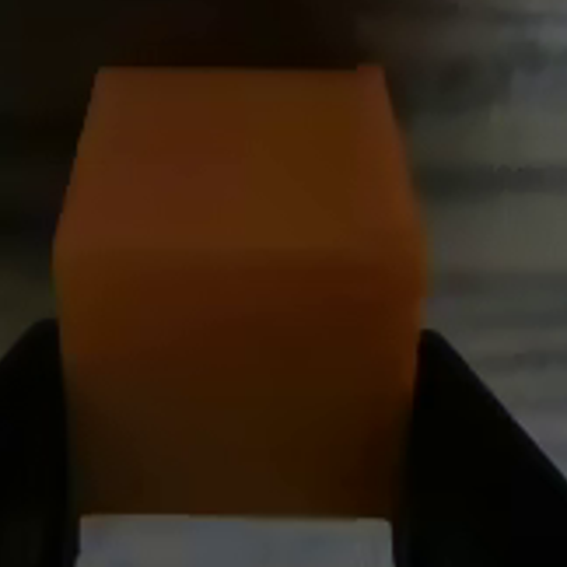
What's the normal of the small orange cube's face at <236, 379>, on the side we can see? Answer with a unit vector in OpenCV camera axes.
x=0.04, y=0.55, z=-0.83
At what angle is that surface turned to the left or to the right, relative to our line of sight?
1 deg right.
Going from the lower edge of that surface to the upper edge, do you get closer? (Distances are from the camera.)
Yes.
